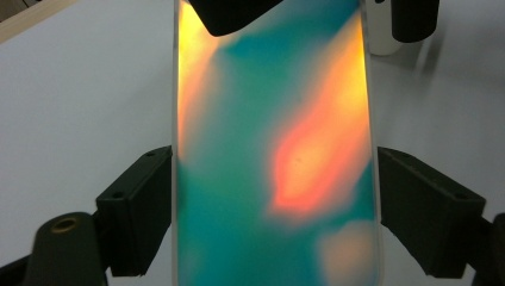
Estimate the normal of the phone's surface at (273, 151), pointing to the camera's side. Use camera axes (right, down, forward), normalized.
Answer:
(0.01, -0.10, -0.99)
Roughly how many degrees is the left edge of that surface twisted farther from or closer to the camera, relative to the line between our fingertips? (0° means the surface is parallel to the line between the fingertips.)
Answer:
Closer by 1°
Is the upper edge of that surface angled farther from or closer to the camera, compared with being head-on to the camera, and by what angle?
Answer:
Farther by 4°
